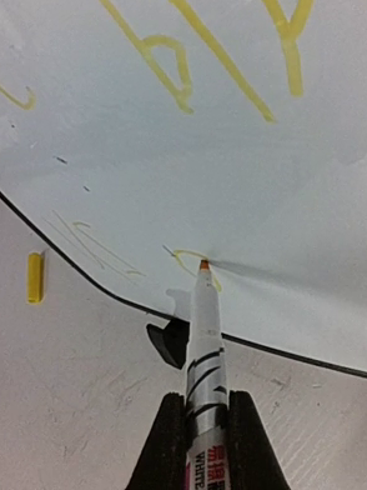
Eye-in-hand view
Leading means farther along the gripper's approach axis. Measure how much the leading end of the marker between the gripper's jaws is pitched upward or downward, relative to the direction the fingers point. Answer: downward by 2 degrees
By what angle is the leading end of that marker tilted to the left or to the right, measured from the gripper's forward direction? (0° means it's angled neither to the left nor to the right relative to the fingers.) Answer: to the left by 1 degree
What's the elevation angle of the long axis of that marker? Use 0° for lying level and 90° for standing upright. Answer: 29 degrees
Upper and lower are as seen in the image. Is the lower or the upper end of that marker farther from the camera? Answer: the upper end
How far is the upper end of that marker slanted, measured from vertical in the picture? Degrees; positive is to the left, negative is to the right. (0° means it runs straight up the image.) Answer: 1
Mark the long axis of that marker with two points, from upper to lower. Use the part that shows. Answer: column 204, row 260 and column 209, row 489
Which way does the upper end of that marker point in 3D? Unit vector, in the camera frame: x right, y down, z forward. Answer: x=0.03, y=-0.52, z=0.85
